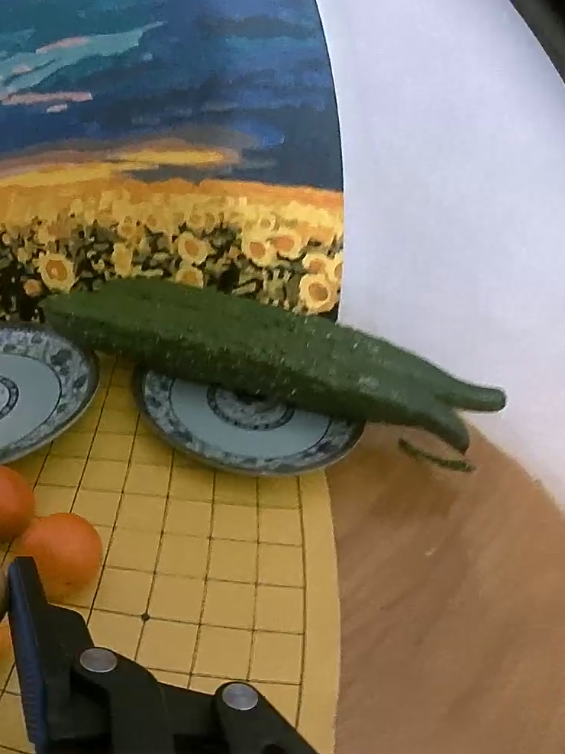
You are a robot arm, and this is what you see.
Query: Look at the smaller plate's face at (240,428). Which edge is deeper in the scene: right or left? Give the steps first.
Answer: Normal (right, down, forward): [0.15, -0.83, -0.54]
Result: right
